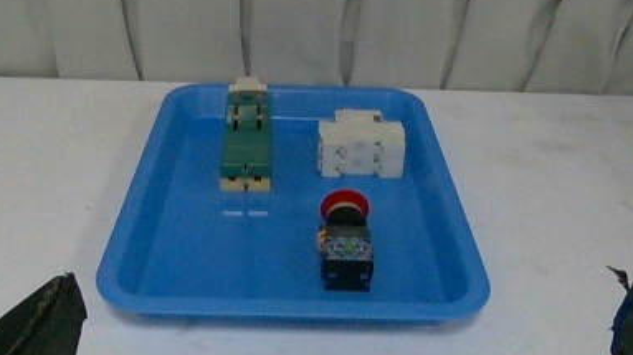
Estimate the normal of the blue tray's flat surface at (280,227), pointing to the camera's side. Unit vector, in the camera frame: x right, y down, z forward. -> x=0.04, y=-0.83, z=-0.56
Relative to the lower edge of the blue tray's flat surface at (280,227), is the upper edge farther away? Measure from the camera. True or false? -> true
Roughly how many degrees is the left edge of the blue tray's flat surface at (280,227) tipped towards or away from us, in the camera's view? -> towards us by 1°
